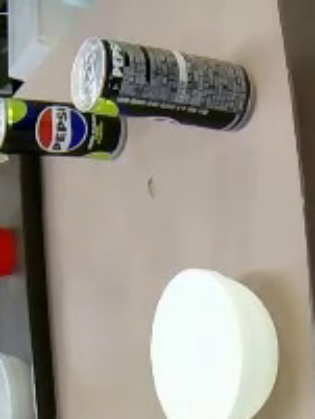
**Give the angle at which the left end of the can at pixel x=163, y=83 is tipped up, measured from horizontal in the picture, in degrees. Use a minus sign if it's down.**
12

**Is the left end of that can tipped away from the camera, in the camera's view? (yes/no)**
No

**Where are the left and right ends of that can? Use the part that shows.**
x=72, y=67 and x=252, y=104

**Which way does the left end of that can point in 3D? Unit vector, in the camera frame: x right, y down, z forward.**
x=-0.87, y=-0.11, z=-0.48

